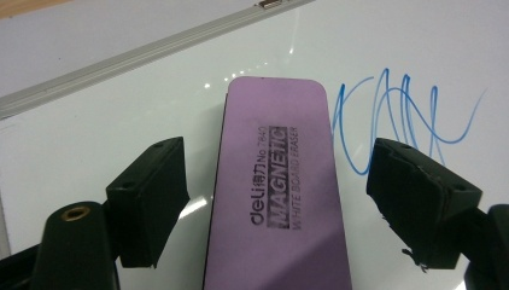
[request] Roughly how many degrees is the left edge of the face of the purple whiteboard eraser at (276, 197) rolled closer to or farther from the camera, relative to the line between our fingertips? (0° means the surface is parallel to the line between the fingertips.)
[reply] 2 degrees closer to the camera
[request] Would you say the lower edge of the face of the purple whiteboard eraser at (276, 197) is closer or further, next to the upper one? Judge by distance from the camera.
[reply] closer
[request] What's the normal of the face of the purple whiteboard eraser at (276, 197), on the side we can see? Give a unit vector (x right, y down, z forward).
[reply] [0.03, -0.55, -0.84]
